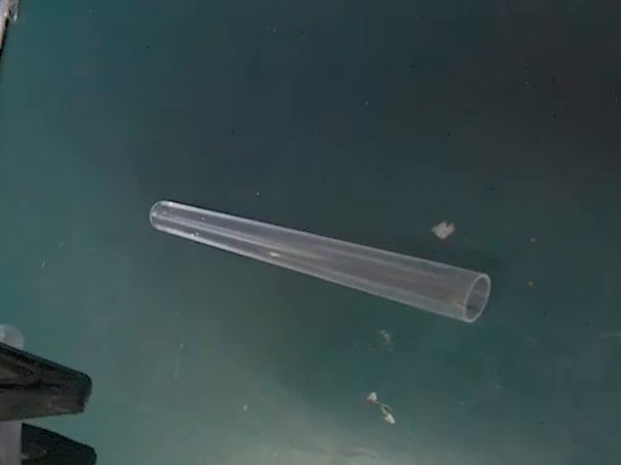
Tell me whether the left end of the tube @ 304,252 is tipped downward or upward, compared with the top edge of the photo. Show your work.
Ends: left 150,211; right 487,301
Result: Up

